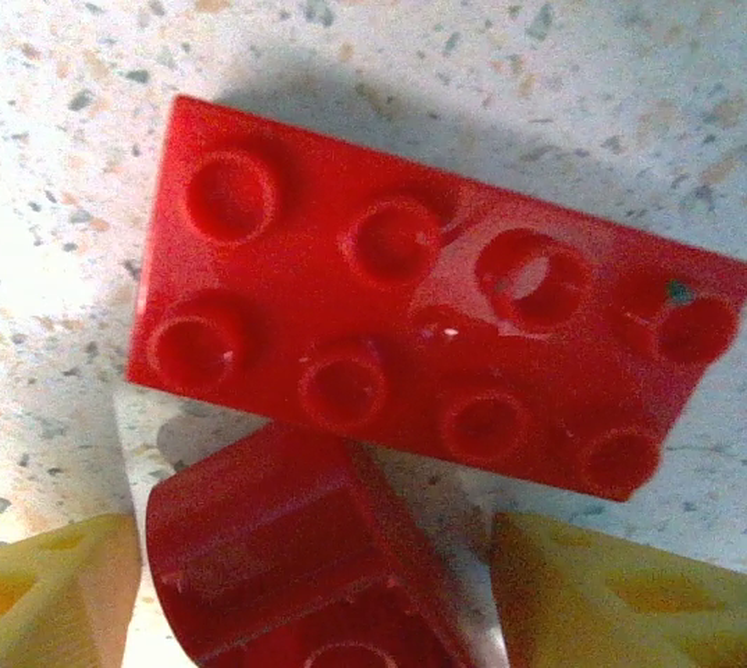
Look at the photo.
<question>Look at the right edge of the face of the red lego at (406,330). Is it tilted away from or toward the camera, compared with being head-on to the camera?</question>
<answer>away</answer>
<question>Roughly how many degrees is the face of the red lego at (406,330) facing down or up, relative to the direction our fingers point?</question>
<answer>7 degrees up</answer>
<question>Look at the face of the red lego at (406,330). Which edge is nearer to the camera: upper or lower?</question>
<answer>upper</answer>
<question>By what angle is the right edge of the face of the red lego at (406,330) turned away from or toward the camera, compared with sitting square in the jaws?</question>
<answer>0 degrees</answer>
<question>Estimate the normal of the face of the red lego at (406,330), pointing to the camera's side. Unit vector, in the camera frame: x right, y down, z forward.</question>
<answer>(0.11, 0.33, -0.94)</answer>
